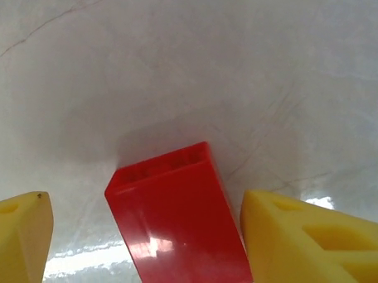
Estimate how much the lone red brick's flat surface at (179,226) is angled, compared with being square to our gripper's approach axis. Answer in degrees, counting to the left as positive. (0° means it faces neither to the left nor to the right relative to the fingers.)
7

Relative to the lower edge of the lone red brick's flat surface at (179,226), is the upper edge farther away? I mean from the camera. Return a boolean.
false

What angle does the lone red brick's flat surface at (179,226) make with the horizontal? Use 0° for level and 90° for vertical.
1 deg

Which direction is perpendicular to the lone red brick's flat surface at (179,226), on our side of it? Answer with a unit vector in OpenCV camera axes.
[0.01, 0.34, -0.94]

